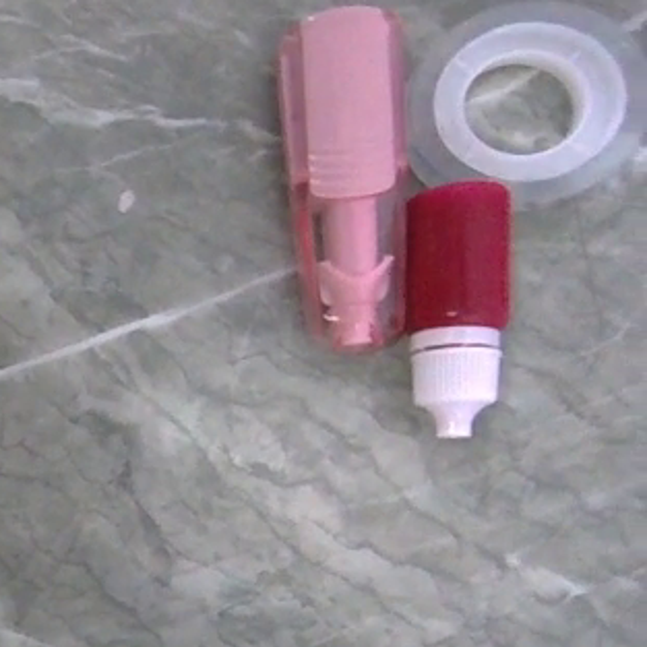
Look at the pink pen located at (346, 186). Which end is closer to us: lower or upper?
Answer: lower
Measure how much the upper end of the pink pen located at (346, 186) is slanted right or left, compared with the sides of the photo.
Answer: 3 degrees left
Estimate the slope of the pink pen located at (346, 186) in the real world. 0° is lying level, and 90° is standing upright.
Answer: 4 degrees
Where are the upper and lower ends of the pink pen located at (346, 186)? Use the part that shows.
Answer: (335, 9) and (356, 351)
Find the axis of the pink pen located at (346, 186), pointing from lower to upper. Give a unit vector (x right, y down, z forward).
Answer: [-0.09, -0.98, 0.15]
